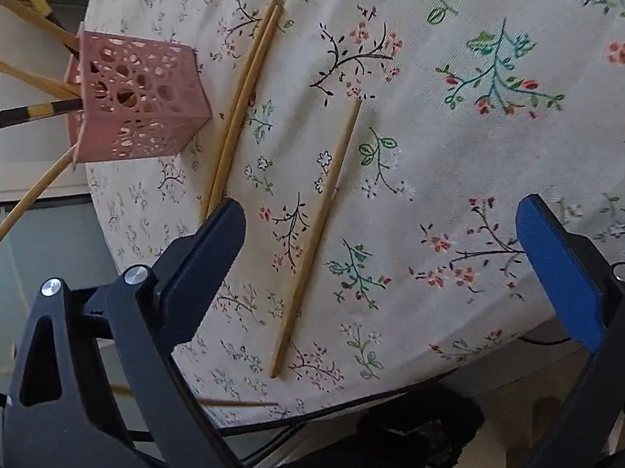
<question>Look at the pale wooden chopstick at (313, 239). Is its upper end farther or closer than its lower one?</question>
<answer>Closer</answer>
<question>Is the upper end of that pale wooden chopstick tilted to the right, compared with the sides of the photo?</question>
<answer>Yes</answer>
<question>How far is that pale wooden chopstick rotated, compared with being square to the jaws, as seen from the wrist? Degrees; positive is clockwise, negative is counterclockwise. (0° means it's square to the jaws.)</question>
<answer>19</answer>
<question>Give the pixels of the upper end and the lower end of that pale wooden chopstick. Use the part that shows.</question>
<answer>(358, 98) and (272, 378)</answer>
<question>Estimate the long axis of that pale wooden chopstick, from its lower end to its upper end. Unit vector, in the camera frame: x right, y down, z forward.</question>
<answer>(0.25, -0.82, -0.51)</answer>
